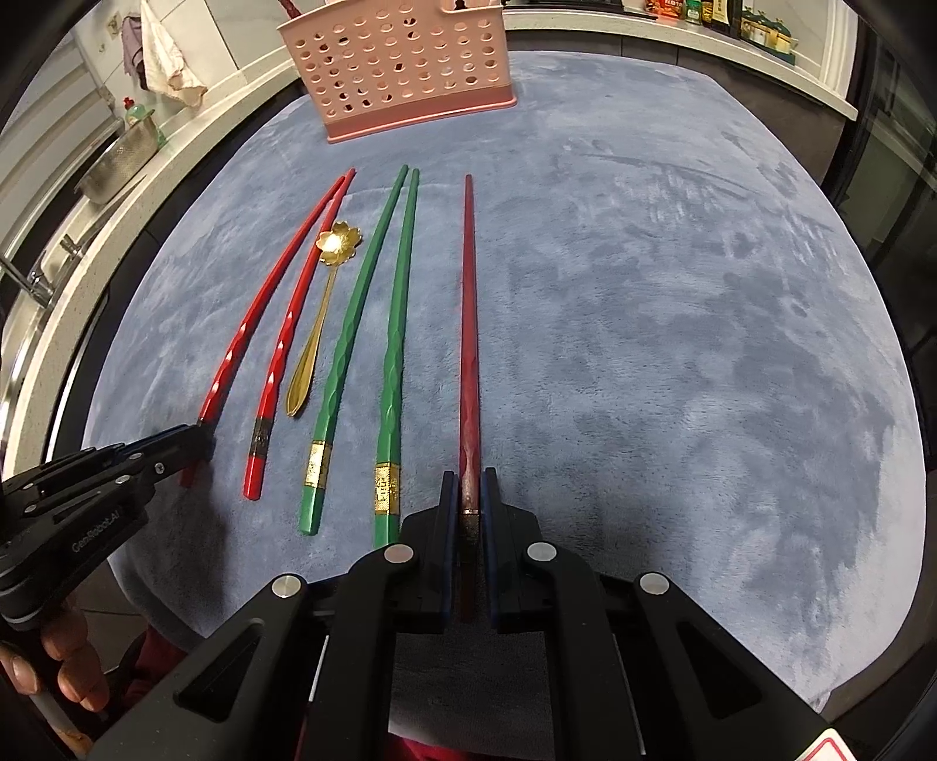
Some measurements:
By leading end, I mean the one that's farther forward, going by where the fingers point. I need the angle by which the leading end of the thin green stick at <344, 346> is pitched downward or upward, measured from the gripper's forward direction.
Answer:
Up by 52 deg
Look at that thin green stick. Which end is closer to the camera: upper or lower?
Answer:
Lower
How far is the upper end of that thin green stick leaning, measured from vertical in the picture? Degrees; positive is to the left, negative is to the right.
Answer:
-15
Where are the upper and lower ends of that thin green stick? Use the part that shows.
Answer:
<406, 165> and <307, 534>
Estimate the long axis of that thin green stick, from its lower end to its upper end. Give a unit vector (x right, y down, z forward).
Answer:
(0.08, -0.90, 0.42)
